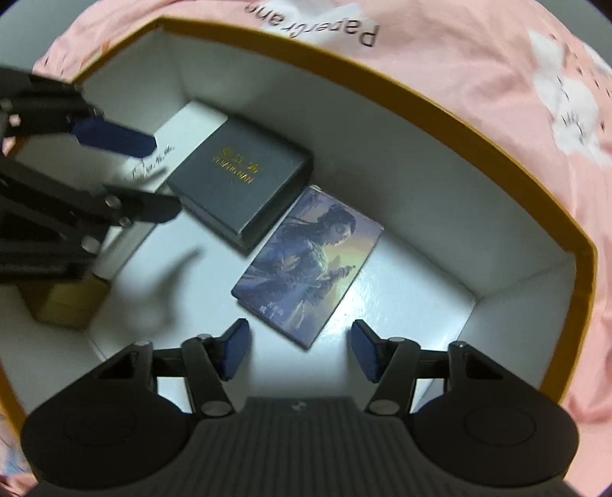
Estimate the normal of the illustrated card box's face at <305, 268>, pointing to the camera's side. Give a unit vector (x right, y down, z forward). [0.01, -0.32, -0.95]
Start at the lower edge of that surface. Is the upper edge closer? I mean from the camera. nope
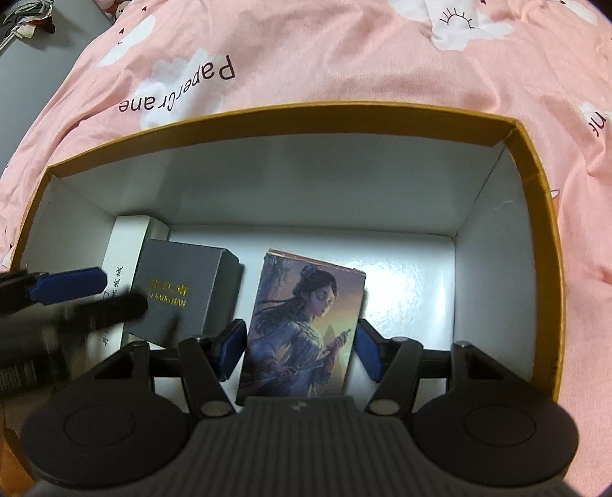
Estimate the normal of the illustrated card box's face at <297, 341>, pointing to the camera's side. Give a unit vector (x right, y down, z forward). [-0.04, -0.18, -0.98]
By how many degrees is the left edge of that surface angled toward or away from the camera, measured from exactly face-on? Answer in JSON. {"direction": "away", "degrees": 4}
